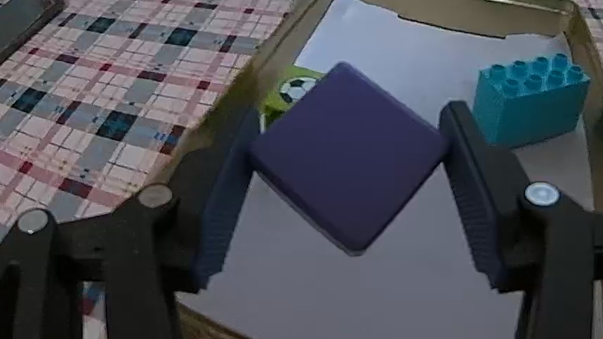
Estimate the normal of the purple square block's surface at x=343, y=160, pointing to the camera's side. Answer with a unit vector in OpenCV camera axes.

x=-0.11, y=-0.32, z=-0.94

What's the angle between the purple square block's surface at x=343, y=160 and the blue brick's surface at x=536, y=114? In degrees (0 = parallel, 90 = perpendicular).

62°

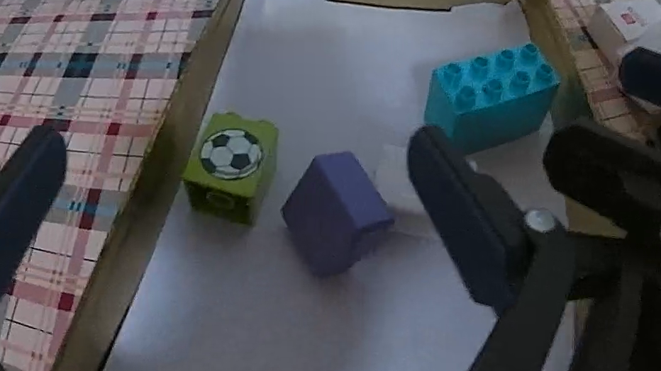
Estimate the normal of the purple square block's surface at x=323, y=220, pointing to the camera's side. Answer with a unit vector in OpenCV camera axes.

x=-0.76, y=0.17, z=-0.63

